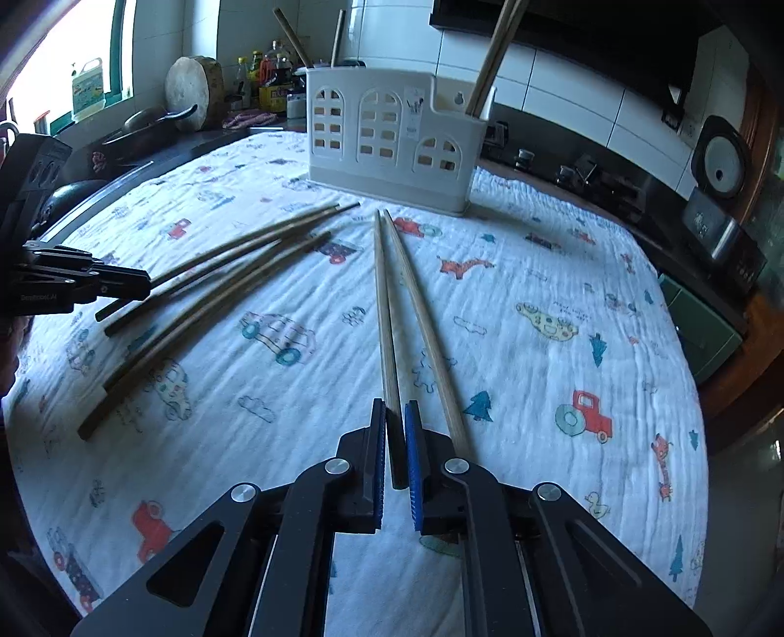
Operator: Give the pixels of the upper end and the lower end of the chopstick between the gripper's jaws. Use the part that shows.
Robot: <375, 210> and <400, 489>
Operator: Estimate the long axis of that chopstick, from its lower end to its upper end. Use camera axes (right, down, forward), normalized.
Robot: (-0.08, -0.71, 0.70)
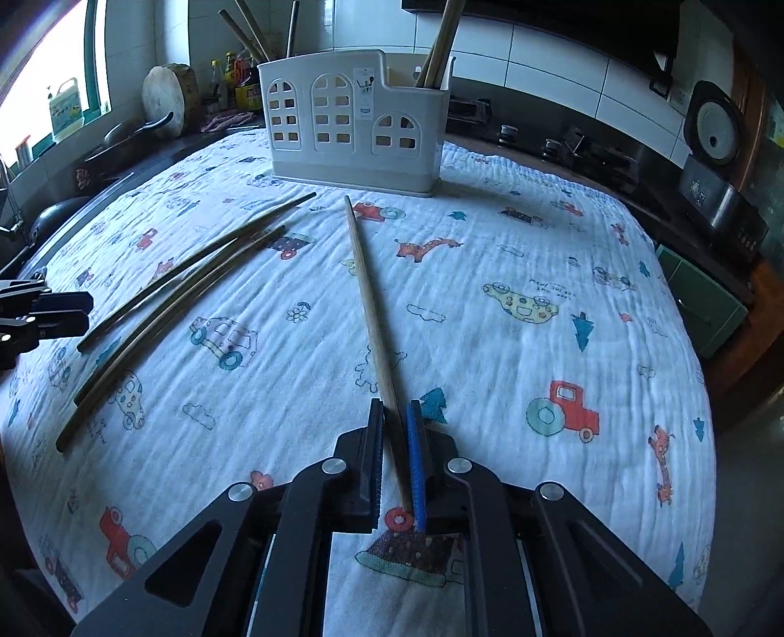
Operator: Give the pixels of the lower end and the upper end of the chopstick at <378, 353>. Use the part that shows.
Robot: <413, 510> and <347, 195>
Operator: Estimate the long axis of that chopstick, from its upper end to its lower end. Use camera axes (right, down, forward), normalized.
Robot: (0.20, 0.75, -0.63)
